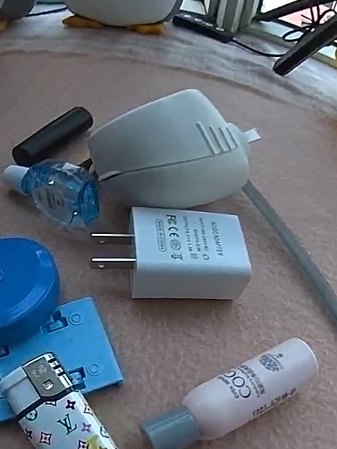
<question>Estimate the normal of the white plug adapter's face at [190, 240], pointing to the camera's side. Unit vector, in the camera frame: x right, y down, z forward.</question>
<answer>x=0.19, y=-0.64, z=-0.74</answer>
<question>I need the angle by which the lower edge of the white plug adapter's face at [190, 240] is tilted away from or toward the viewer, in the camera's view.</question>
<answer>toward by 39°</answer>
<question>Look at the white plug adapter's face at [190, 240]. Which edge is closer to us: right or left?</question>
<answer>left</answer>
